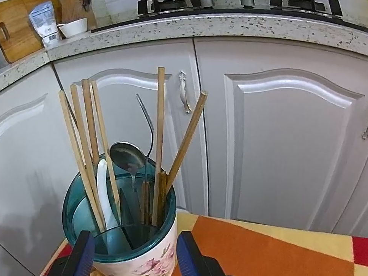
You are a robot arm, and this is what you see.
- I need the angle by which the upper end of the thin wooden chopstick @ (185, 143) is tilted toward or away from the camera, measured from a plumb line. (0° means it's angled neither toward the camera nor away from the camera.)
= 11 degrees toward
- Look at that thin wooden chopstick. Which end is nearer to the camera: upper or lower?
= upper
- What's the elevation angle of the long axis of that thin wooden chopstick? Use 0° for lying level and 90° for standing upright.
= 65 degrees
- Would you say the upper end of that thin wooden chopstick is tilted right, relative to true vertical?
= yes
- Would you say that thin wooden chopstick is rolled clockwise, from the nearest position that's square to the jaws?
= yes
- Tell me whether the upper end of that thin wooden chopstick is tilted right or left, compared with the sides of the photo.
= right
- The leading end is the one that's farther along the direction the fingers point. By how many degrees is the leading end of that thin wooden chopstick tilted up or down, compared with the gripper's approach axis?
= 52 degrees down
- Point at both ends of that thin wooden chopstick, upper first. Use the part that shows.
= (205, 91) and (164, 194)
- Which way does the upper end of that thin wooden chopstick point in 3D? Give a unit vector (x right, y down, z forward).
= (0.29, -0.72, -0.63)
